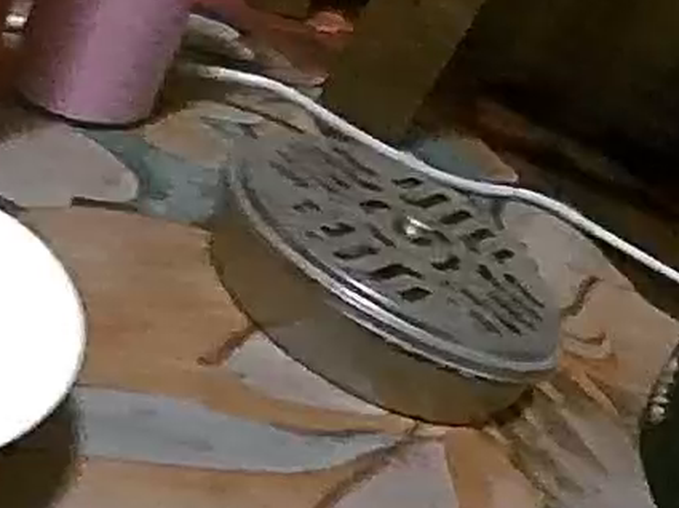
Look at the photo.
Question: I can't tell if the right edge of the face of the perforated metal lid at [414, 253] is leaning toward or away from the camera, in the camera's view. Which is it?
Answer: away

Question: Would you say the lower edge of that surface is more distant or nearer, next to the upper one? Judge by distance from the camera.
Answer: nearer

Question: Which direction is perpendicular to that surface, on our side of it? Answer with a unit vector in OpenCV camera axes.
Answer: (0.44, -0.78, -0.44)

